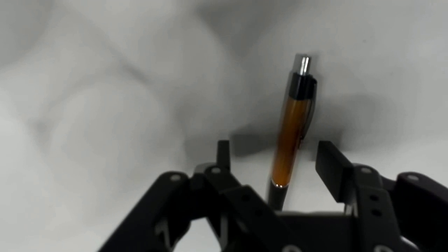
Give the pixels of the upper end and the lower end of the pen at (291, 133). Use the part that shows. (310, 55) and (272, 209)
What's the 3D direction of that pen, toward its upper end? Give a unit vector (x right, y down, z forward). [0.11, -0.90, -0.42]
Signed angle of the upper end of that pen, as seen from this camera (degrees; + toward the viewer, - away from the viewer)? 26
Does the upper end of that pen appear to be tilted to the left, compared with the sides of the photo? No
